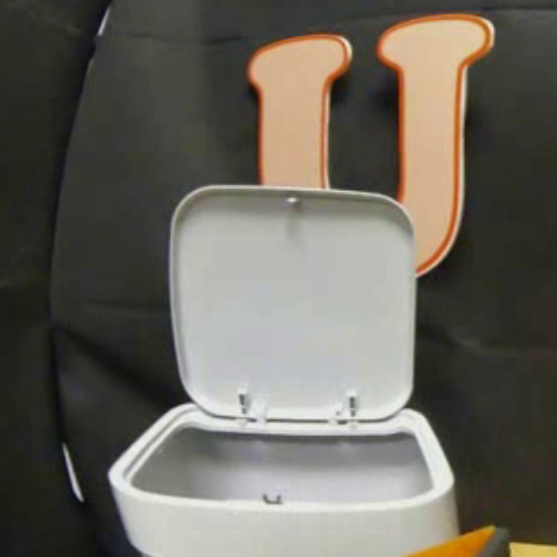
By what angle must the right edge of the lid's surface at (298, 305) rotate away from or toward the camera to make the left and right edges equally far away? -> Turn it away from the camera by 6°.
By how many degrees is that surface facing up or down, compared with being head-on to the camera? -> Down by 13°.
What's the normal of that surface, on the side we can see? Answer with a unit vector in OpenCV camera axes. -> [-0.13, 0.17, -0.98]
